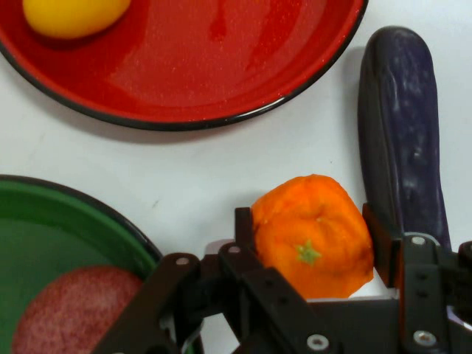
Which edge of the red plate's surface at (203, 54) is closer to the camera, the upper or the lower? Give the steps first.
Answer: Normal (right, down, forward): [0.04, -0.32, -0.95]
Result: Lower.
